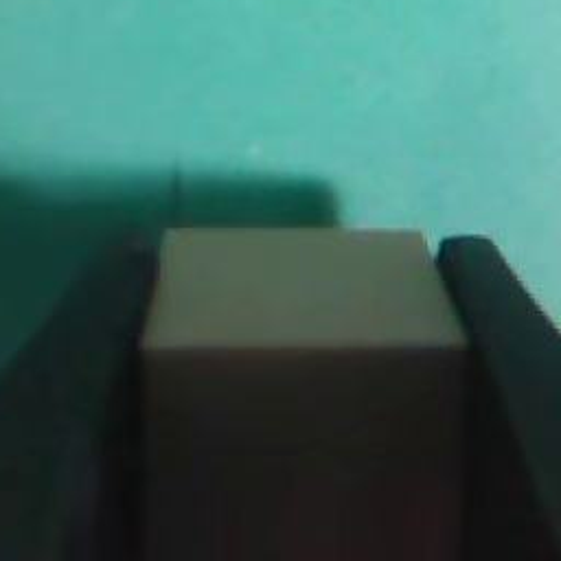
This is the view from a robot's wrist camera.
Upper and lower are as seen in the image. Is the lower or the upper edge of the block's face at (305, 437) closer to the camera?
The upper edge.

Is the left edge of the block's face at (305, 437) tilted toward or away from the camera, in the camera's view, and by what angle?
Toward the camera by 3°.

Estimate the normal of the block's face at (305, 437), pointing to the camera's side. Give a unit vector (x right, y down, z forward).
x=0.02, y=0.45, z=-0.89

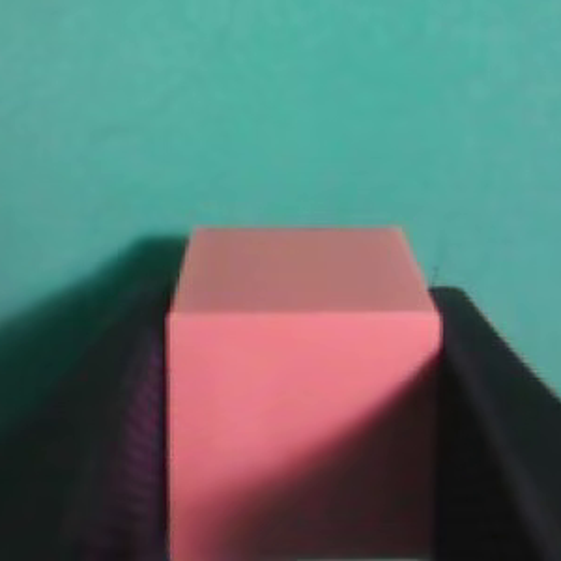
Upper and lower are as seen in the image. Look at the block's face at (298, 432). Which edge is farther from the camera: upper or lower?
The lower edge.

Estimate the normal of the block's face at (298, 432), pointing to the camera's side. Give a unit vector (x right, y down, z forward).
x=0.04, y=0.31, z=-0.95

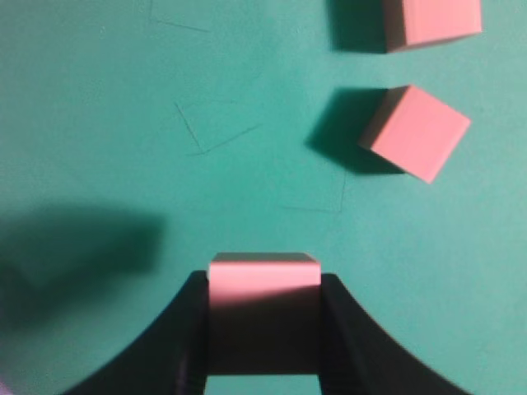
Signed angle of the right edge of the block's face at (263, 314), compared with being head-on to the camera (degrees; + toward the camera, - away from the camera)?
-1

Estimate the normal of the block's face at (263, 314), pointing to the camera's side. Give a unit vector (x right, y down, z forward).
x=0.02, y=-0.02, z=-1.00

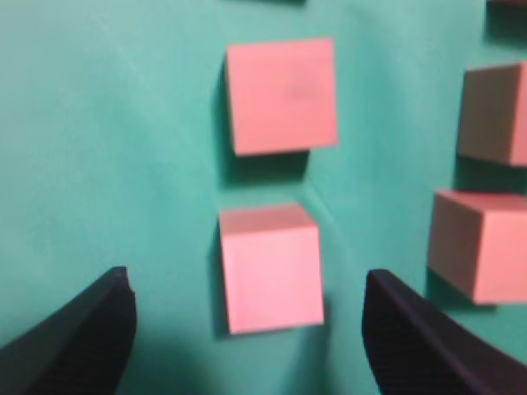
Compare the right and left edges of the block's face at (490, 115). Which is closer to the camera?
The right edge.

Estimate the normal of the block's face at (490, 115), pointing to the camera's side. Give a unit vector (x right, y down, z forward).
x=-0.99, y=0.01, z=-0.16

